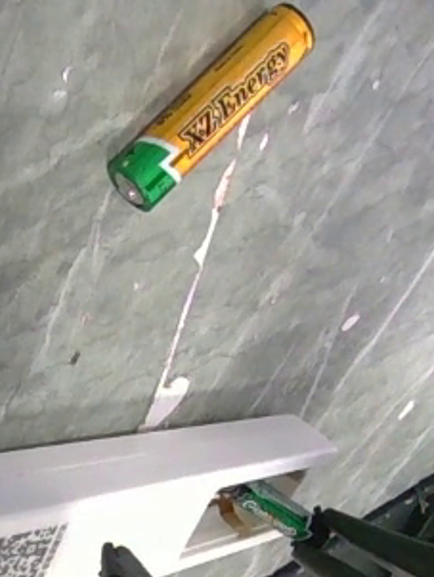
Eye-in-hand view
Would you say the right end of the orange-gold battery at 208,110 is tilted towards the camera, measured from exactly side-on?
No

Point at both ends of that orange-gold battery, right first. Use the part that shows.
306,18 and 119,192

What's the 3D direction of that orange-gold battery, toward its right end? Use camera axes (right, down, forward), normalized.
[0.68, -0.65, 0.32]

